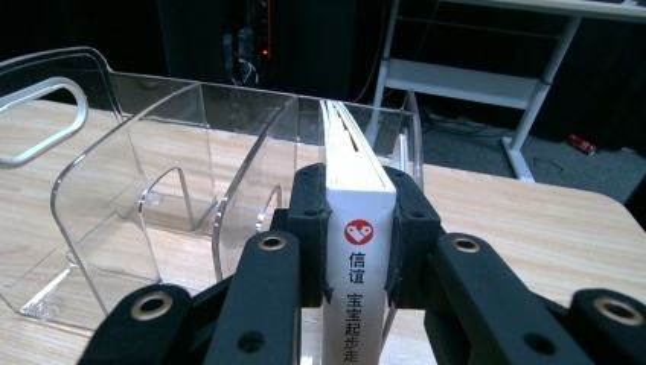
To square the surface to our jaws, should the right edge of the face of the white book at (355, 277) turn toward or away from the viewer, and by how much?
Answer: turn it 1 degree toward the viewer
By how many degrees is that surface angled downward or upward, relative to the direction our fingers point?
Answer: 0 degrees
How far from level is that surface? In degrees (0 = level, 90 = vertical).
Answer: 73 degrees
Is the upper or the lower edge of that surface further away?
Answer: the lower edge
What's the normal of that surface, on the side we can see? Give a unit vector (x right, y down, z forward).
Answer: (0.03, 0.31, -0.95)
